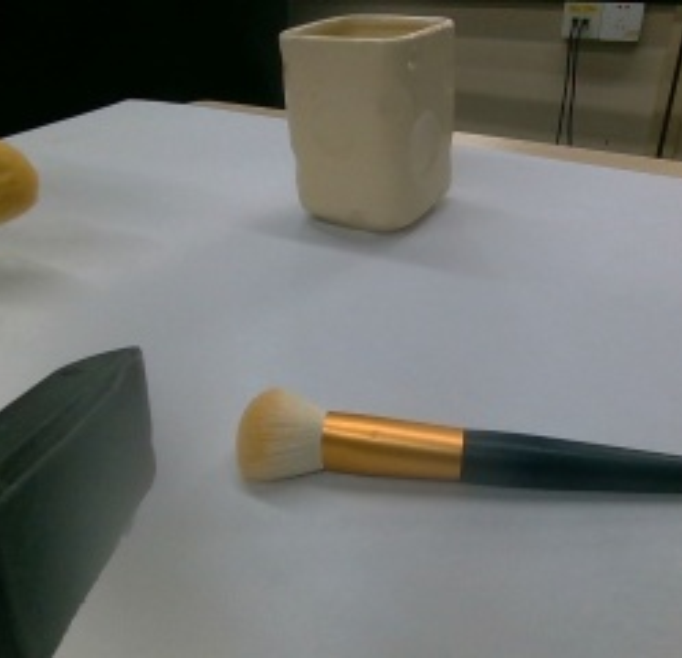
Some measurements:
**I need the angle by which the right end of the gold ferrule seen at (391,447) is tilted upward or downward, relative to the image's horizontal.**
6 deg downward

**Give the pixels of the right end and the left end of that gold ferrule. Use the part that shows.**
(460,455) and (322,439)

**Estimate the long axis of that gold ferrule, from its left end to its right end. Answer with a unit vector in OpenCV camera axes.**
(0.98, 0.10, -0.15)

